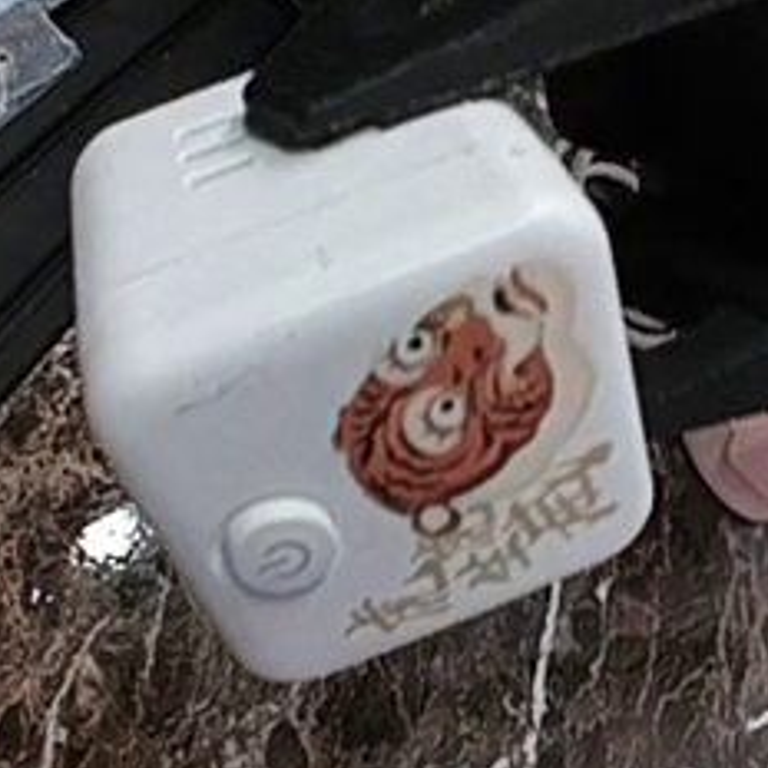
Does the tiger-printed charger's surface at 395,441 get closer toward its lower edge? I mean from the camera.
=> no
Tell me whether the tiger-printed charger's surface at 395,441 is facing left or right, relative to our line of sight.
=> right
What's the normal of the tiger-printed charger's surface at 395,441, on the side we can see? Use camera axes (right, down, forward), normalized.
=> (0.26, 0.59, -0.77)
